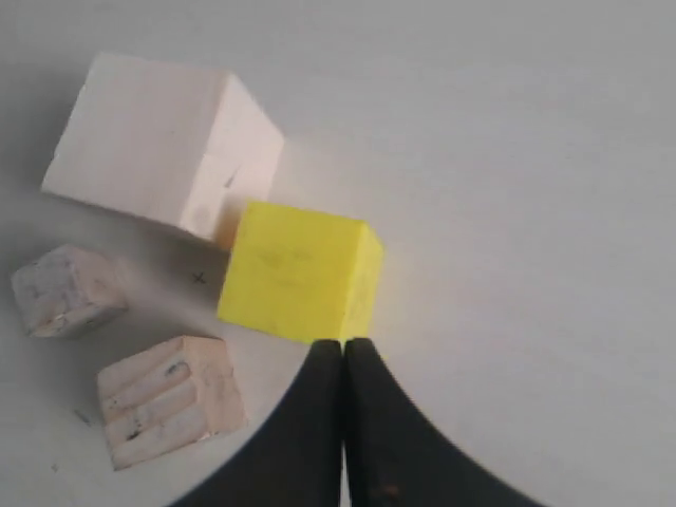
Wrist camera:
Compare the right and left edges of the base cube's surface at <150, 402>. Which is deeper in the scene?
left
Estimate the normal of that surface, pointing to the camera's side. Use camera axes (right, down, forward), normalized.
[-0.24, -0.20, -0.95]
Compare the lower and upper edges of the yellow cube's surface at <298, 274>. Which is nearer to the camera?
lower
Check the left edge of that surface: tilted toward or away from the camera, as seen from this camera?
away
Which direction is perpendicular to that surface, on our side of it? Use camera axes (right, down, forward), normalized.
[-0.22, -0.21, -0.95]
